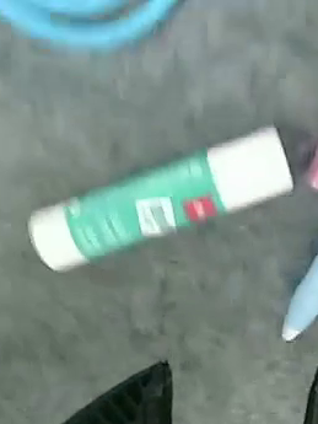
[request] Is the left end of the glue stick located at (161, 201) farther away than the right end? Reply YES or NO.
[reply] YES
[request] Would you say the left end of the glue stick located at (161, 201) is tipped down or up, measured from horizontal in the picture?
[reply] down
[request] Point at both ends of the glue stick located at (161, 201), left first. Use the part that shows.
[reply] (35, 248) and (285, 154)
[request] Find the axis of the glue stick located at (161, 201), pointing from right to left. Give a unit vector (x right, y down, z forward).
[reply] x=-0.92, y=0.35, z=0.17
